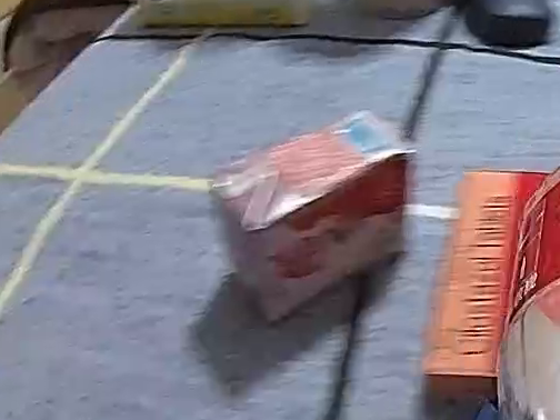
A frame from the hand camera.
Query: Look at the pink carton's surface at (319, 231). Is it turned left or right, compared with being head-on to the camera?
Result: right
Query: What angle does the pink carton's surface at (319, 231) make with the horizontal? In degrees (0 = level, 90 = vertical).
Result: 87 degrees
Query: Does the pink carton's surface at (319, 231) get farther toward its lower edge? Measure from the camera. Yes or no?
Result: yes
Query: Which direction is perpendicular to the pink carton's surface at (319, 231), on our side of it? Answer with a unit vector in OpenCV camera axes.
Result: (0.50, 0.52, -0.69)
